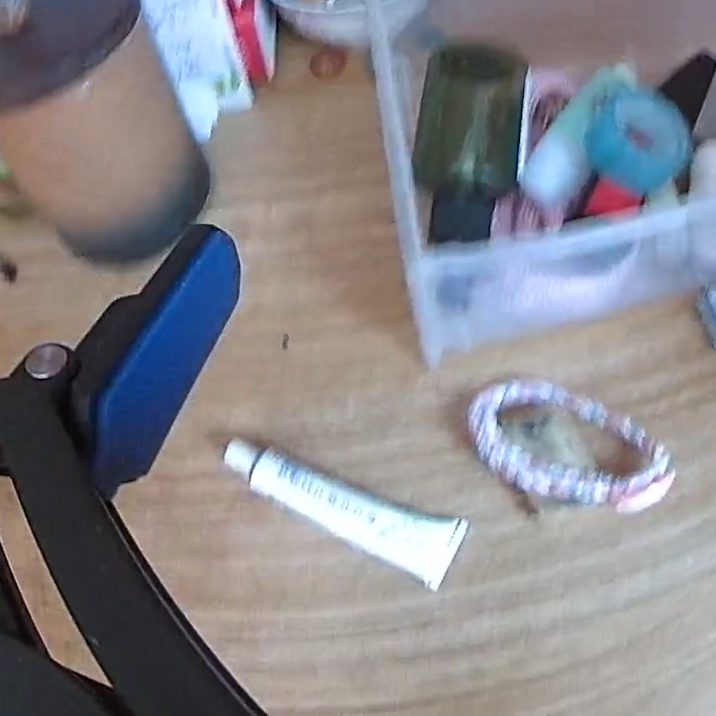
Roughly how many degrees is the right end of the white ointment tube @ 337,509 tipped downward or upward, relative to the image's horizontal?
26 degrees downward
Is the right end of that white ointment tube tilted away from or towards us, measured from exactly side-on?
Towards us
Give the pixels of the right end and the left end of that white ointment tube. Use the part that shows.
455,558 and 224,447
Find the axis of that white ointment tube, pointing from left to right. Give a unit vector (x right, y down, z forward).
x=0.88, y=0.41, z=-0.24
